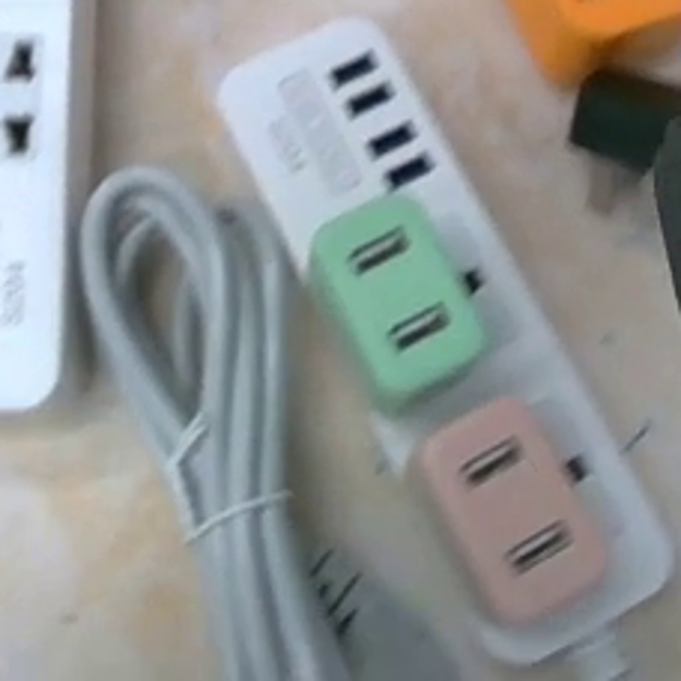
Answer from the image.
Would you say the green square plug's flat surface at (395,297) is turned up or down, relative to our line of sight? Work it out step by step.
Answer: Normal (right, down, forward): (0.02, -0.19, -0.98)
Result: Up
